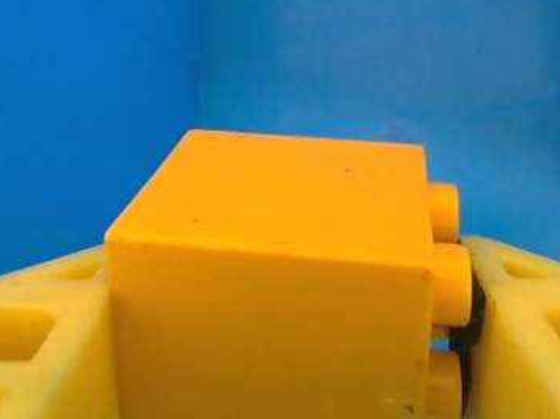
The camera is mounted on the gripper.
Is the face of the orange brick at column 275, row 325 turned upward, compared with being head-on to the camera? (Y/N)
N
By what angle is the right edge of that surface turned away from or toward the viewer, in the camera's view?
9° toward the viewer.
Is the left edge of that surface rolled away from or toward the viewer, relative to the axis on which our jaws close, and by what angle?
5° away from the viewer.
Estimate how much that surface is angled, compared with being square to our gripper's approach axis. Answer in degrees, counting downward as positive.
-13
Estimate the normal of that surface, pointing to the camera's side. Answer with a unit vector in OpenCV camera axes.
[-0.12, 0.47, -0.87]
